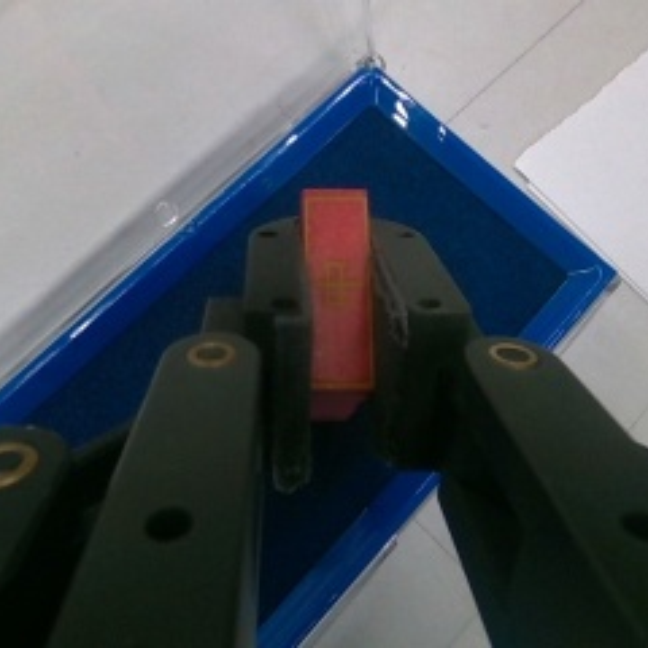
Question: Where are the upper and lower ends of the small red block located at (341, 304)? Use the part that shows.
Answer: (331, 188) and (352, 419)

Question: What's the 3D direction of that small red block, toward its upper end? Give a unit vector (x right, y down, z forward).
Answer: (-0.08, -0.97, 0.23)

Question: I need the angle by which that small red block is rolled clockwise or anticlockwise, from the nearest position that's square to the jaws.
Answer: anticlockwise by 4°

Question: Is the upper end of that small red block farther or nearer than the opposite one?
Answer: farther

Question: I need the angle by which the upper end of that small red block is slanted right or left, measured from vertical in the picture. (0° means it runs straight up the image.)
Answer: left by 5°

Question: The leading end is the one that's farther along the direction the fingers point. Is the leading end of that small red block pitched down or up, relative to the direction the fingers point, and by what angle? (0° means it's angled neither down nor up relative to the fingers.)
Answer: up by 59°

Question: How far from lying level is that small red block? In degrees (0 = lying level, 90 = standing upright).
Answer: 0°

